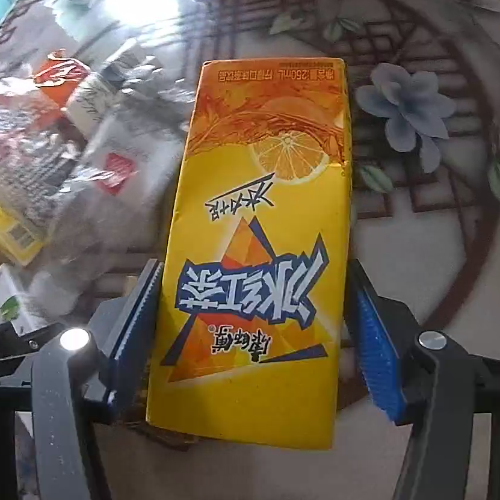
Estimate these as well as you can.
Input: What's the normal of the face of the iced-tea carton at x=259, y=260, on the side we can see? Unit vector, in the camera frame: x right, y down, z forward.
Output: x=-0.16, y=-0.26, z=-0.95
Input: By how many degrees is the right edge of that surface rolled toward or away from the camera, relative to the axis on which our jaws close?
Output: 9° toward the camera.
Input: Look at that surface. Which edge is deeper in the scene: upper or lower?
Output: The upper edge.
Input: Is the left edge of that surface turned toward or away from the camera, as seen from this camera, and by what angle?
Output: 8° away from the camera.
